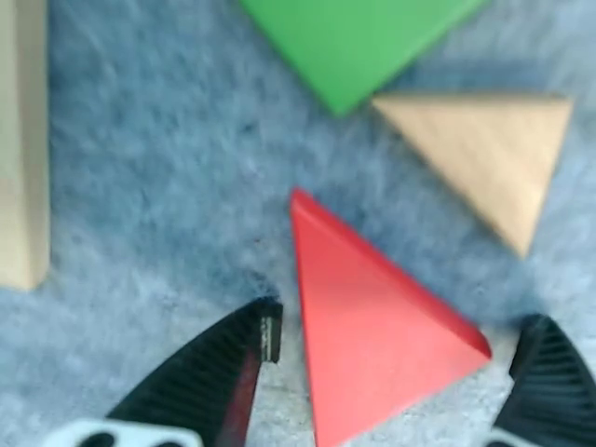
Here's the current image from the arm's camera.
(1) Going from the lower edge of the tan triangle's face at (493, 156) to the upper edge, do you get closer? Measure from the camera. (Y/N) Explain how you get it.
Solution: Normal (right, down, forward): [-0.08, 0.52, -0.85]
Result: Y
